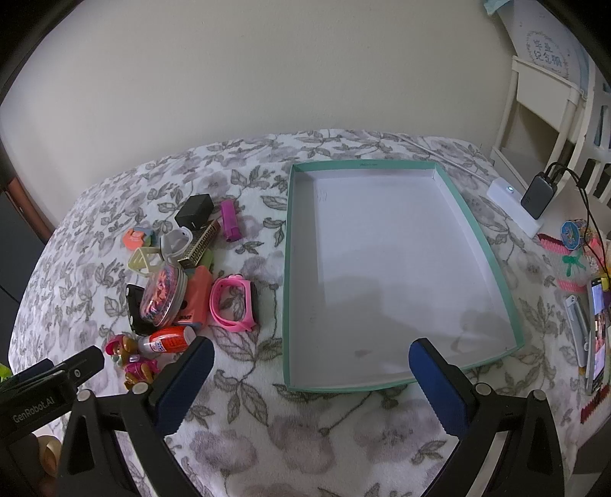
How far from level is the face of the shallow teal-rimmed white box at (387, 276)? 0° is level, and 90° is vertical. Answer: 0°
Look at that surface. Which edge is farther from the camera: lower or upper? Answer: Upper
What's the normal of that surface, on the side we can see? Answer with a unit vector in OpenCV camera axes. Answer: x=-0.11, y=-0.61, z=-0.78
